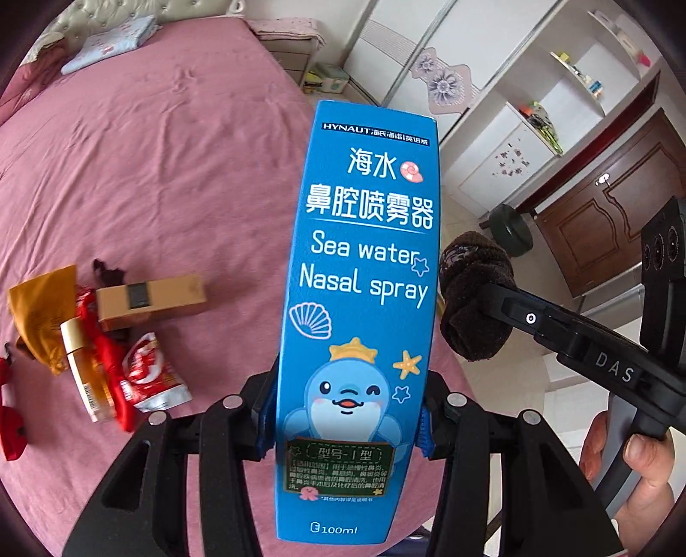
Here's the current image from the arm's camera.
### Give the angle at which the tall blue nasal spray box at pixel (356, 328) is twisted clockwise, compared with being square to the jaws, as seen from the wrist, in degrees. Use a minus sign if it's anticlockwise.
8

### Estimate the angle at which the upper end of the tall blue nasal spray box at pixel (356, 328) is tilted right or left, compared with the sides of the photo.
Right by 8 degrees

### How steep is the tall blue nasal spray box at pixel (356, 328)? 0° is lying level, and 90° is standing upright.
22 degrees

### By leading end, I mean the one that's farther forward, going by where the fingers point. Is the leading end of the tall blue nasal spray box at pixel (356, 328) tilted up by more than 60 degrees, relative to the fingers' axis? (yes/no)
Yes

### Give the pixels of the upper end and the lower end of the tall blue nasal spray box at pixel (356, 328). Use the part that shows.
(381, 104) and (321, 547)

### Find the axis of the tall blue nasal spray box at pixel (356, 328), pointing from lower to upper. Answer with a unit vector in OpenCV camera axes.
x=0.13, y=-0.99, z=0.10

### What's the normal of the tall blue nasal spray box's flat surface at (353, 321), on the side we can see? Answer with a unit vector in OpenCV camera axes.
x=0.04, y=-0.09, z=-1.00

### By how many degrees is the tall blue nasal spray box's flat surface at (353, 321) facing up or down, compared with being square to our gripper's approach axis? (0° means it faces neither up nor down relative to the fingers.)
Up by 19 degrees

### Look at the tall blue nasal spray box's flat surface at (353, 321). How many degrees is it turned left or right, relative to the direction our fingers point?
Right by 2 degrees

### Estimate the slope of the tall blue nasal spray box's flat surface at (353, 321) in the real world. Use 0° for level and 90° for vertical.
28 degrees

